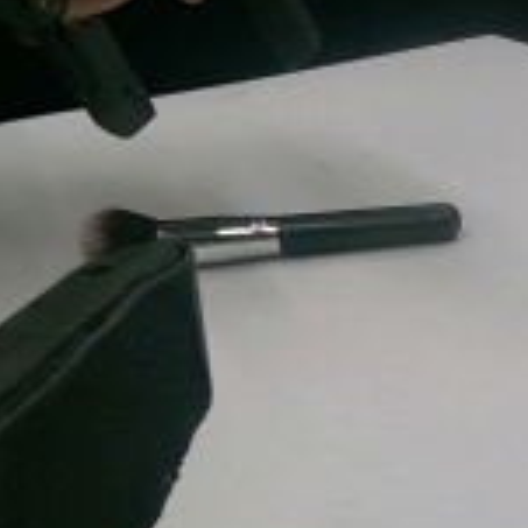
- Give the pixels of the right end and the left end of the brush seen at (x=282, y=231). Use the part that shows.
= (x=460, y=230) and (x=82, y=231)
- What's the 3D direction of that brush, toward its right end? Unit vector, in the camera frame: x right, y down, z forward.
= x=0.98, y=0.00, z=-0.18
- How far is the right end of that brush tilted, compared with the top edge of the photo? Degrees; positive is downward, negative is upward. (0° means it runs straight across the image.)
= 0
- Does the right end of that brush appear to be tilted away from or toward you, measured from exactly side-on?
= toward
